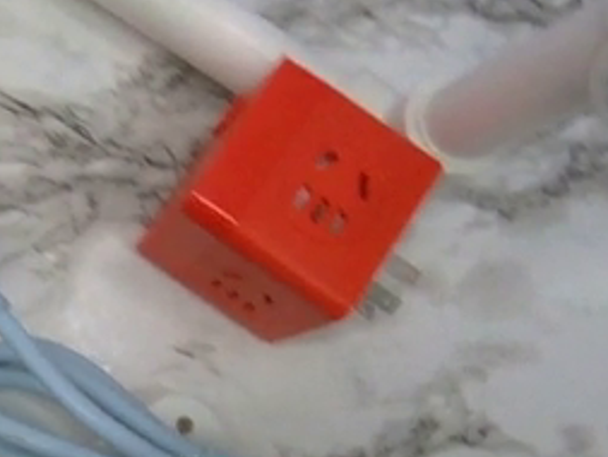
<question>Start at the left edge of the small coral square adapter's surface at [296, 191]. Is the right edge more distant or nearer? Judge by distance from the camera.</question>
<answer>More distant.</answer>
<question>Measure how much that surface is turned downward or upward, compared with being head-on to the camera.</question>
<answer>Upward by 18°.</answer>
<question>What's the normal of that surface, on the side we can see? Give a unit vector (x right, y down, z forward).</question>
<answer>(0.41, -0.24, -0.88)</answer>
